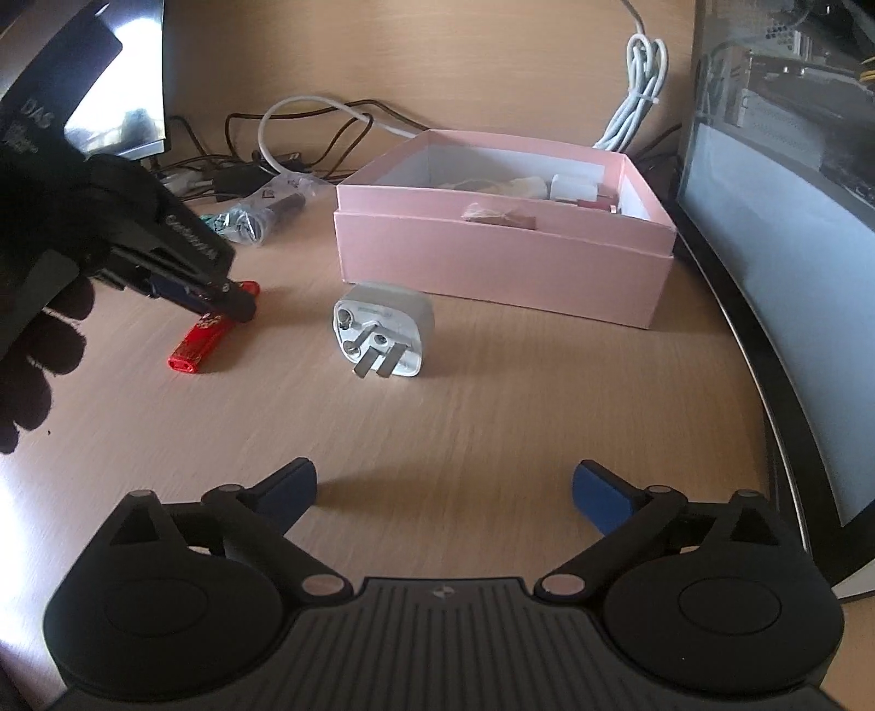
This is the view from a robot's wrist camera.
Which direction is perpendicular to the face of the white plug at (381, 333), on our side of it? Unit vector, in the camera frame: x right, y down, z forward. (-0.27, 0.54, -0.80)
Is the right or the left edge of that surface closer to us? the right edge
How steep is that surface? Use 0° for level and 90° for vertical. 83°
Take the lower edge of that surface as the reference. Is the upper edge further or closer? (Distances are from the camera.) closer
